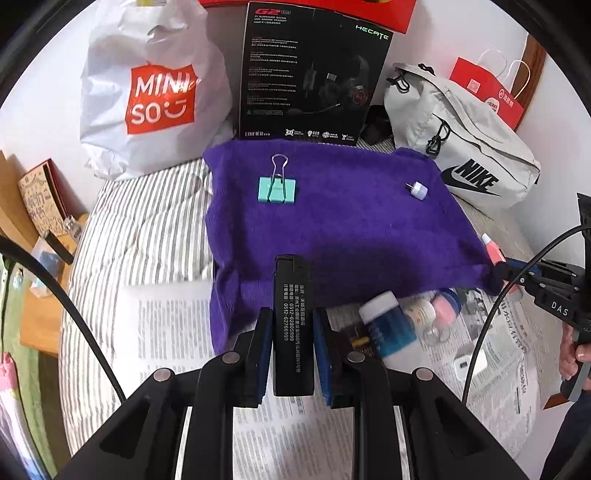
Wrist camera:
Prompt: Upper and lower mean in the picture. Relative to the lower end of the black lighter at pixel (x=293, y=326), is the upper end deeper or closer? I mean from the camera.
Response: Deeper

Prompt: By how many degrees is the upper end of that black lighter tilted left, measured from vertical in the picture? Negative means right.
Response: -1

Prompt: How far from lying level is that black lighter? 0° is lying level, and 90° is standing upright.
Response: 7 degrees

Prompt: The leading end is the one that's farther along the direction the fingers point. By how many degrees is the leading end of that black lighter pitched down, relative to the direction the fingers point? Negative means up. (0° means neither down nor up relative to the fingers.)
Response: -49

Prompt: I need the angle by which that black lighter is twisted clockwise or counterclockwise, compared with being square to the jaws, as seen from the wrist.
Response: Clockwise by 1 degree

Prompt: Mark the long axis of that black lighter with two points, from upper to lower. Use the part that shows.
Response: (x=294, y=254) and (x=292, y=397)

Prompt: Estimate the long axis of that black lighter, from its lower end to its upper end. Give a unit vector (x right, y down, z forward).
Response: [0.01, -0.86, 0.50]

